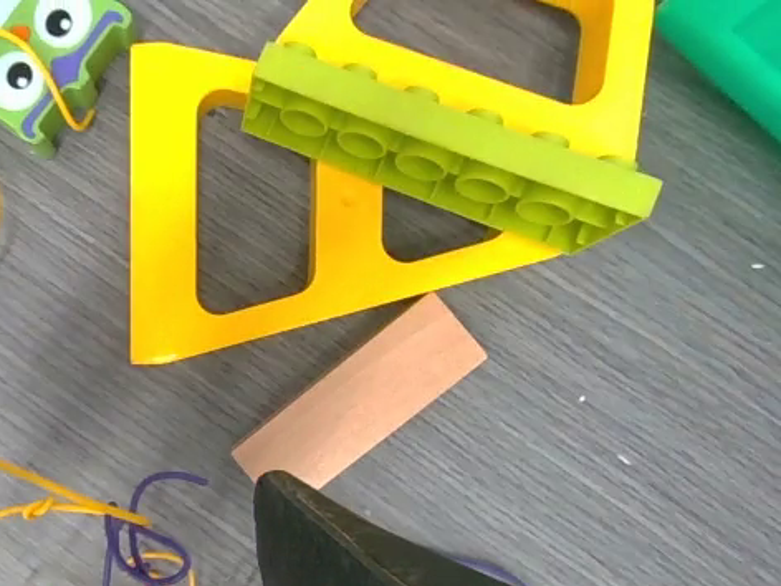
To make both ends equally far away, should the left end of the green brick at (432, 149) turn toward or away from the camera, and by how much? Turn it 10 degrees away from the camera
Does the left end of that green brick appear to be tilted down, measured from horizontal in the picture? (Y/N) N
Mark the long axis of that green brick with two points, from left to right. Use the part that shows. (251, 79) and (638, 229)
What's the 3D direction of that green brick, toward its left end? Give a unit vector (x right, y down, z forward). (-0.89, -0.41, -0.19)
